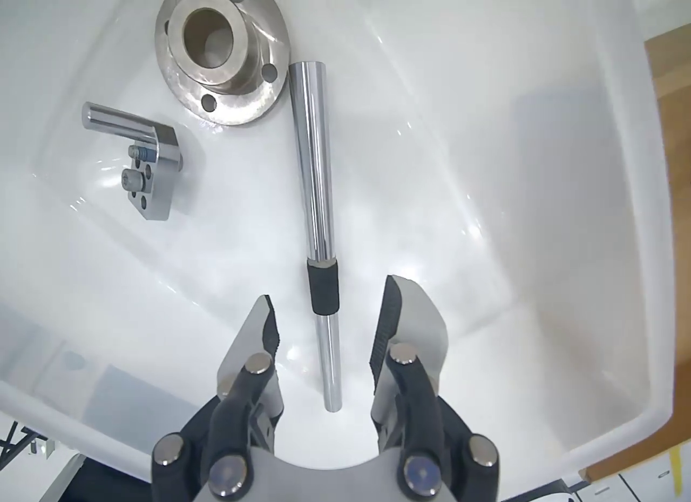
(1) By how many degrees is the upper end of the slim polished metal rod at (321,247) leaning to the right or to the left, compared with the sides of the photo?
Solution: To the left by 4°
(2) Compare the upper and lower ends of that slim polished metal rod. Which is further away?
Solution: The lower end
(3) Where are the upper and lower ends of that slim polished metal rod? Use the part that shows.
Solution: (306,61) and (333,411)
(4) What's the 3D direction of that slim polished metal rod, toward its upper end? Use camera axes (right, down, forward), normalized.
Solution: (-0.02, -0.92, -0.40)
